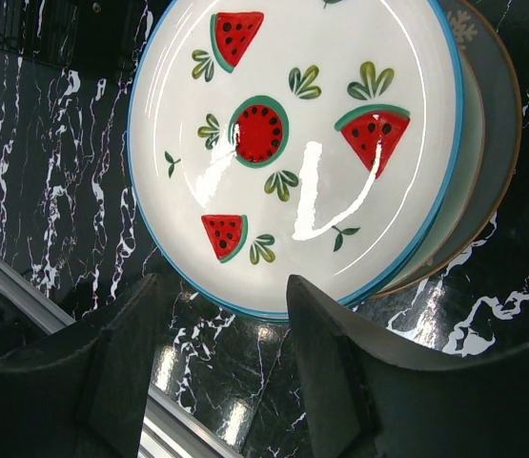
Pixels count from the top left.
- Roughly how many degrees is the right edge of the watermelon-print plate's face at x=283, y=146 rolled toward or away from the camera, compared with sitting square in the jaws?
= 34° toward
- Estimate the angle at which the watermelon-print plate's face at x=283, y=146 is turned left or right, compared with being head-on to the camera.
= 26° left
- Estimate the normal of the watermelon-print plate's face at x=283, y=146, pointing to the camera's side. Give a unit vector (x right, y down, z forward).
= [-0.48, 0.12, -0.87]
